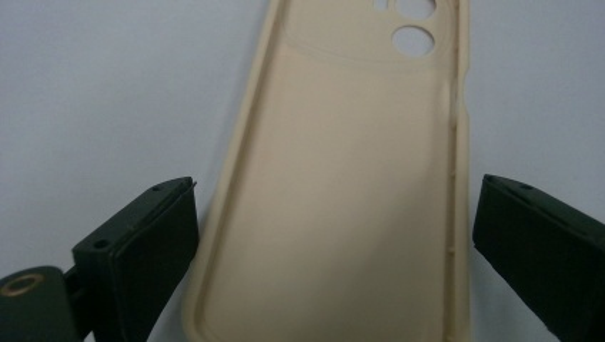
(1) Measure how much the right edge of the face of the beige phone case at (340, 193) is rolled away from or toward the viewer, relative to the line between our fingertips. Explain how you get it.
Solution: Normal (right, down, forward): [0.00, -0.32, -0.95]
Line between the fingertips: [1.00, 0.00, 0.00]
Result: 0 degrees
